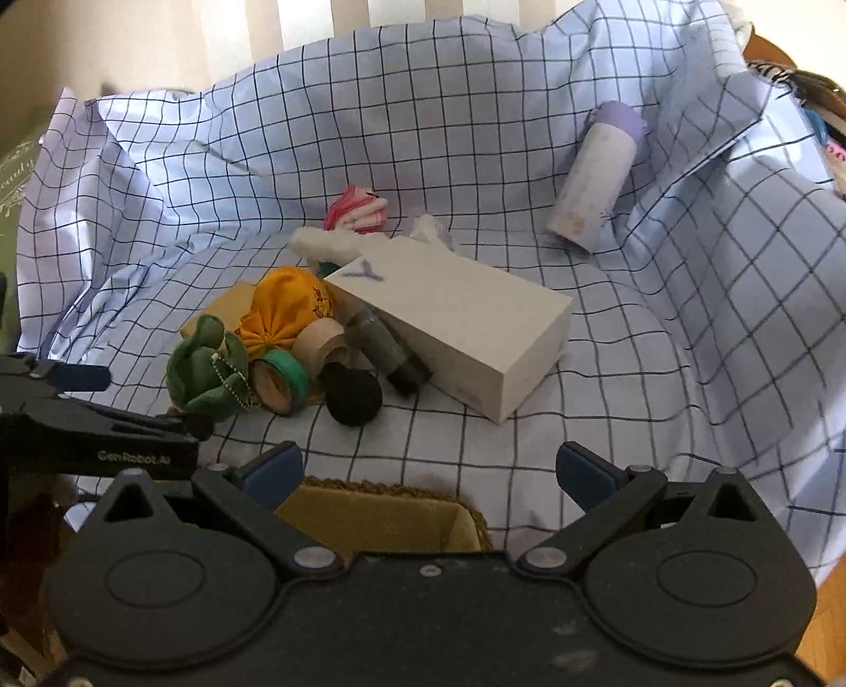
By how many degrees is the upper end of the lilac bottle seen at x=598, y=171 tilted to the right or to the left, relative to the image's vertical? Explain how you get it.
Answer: Ends: upper x=627, y=105; lower x=566, y=238
Result: To the right by 25°
